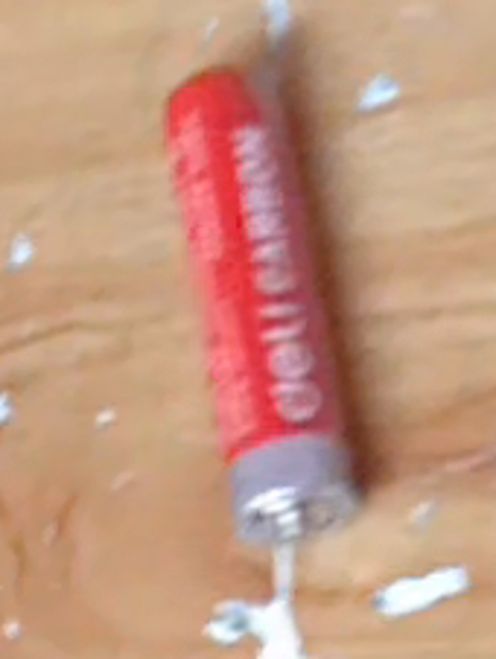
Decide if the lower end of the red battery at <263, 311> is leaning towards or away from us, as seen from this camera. Towards
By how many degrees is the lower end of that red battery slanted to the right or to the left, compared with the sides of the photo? 12° right
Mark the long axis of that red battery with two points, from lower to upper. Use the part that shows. <310, 537> and <213, 68>
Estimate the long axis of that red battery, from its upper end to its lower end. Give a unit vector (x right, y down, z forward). x=0.20, y=0.87, z=-0.45
